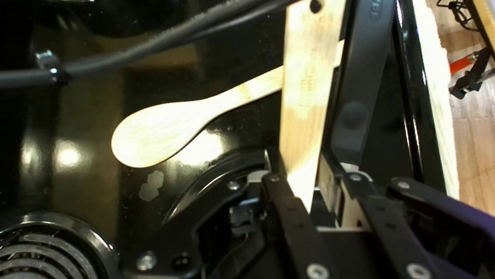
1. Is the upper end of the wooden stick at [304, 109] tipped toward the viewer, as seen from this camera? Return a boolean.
true
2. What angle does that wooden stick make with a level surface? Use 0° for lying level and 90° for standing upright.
38 degrees
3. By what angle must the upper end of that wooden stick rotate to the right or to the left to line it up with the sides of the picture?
turn it 5 degrees left
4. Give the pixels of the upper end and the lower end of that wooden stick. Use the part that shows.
[314, 0] and [295, 209]
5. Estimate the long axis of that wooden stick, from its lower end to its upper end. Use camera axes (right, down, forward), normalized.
(-0.01, -0.89, -0.45)
